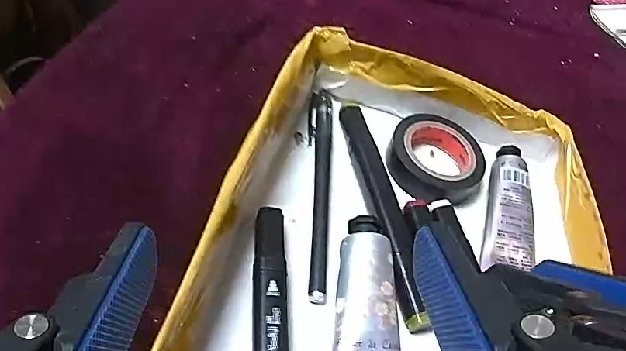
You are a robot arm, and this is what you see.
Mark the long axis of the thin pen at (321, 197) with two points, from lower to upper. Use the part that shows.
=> (318, 304) and (322, 90)
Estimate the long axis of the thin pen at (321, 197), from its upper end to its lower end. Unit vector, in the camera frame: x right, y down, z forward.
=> (-0.02, 0.76, -0.65)
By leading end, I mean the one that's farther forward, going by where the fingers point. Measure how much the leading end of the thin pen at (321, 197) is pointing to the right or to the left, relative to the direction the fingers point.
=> 5° right
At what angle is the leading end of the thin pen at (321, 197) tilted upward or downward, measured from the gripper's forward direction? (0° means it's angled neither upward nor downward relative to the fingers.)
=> 27° up
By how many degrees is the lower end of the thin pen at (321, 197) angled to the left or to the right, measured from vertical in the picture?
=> 1° left
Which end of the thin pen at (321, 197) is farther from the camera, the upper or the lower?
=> upper
